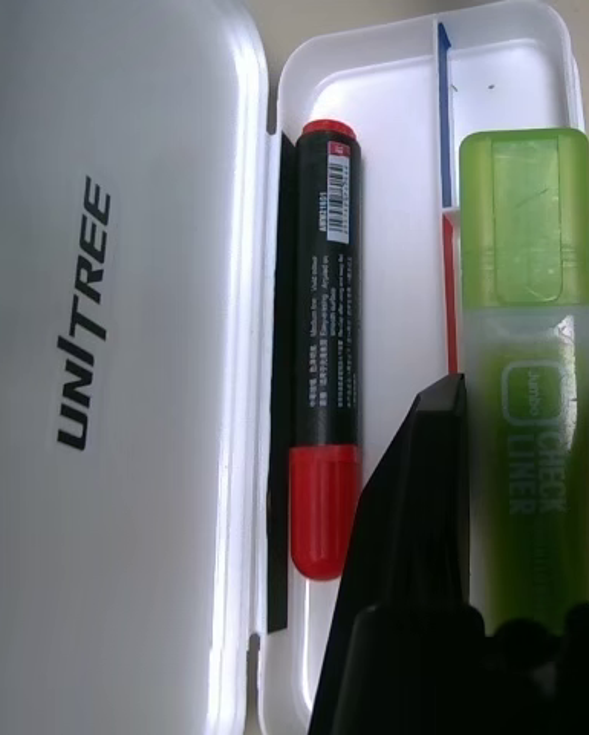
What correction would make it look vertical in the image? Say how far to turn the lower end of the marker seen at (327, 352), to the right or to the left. 0 degrees
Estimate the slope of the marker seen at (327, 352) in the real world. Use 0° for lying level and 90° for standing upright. 1 degree
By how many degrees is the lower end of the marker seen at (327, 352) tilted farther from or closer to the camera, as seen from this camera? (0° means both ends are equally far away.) closer to the camera by 15 degrees
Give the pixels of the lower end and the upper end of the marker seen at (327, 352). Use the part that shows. (326, 579) and (328, 119)
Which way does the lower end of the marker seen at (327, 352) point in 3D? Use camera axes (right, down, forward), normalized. x=-0.02, y=0.98, z=-0.20
